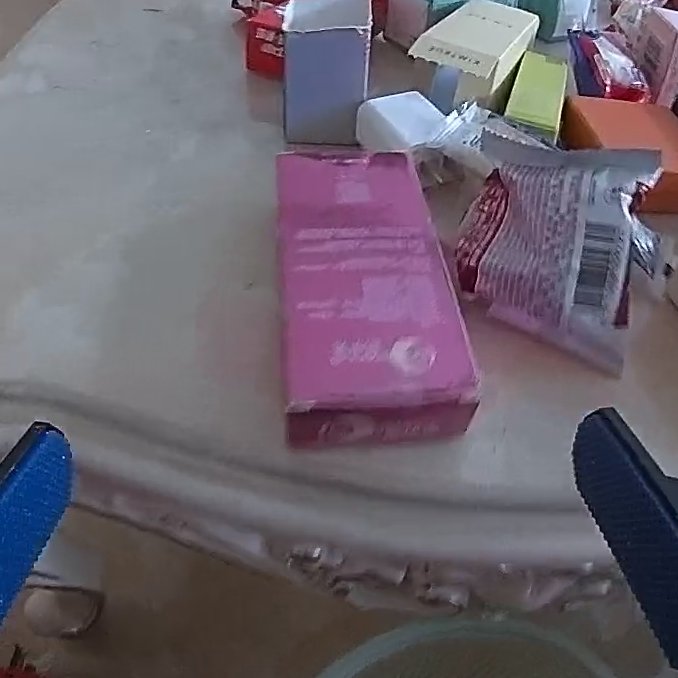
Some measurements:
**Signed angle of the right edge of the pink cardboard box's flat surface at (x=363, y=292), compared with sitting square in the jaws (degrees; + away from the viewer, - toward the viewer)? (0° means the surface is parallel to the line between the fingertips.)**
1

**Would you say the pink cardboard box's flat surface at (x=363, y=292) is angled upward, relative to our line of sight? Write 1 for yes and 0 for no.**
1

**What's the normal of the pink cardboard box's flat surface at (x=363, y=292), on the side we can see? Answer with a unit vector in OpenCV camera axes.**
(0.05, -0.63, -0.78)

